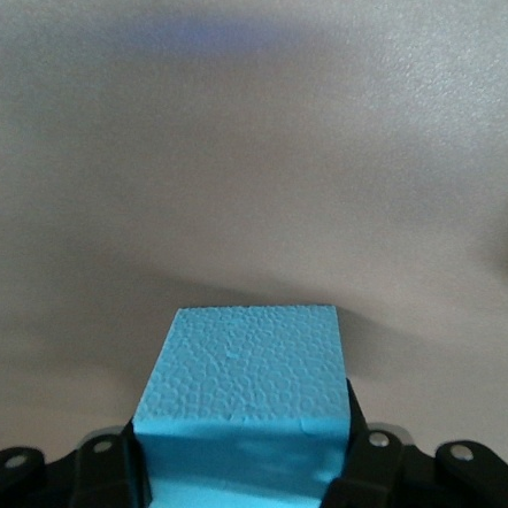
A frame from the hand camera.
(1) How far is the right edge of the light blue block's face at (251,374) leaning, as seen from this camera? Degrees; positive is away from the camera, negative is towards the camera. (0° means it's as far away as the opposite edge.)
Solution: -5
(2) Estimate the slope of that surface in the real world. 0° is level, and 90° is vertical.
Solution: 88 degrees
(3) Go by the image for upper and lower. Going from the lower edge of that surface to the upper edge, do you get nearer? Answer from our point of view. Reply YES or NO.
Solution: NO
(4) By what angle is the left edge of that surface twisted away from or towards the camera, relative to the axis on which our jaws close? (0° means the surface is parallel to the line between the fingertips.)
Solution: 1 degree away
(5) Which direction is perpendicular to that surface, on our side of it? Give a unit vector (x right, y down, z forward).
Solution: (-0.05, -0.91, -0.42)
